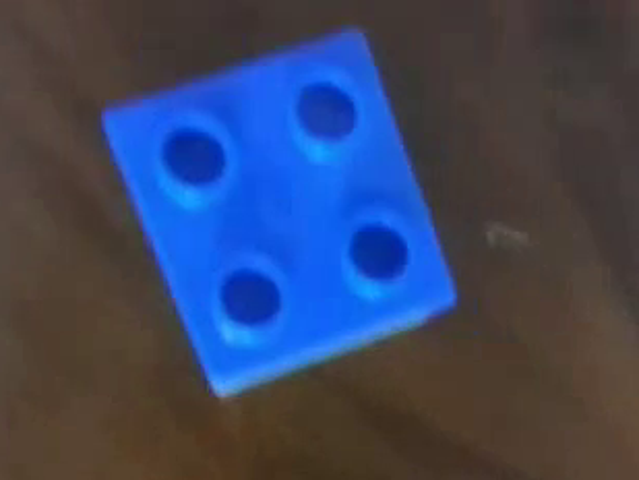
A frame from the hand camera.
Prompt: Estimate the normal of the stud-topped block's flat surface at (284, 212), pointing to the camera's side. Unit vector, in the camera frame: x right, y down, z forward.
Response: [0.02, -0.11, -0.99]

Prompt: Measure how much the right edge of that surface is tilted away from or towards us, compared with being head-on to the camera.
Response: 0 degrees

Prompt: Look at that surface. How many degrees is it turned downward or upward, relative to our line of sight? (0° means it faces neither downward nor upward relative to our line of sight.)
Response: Upward by 7 degrees

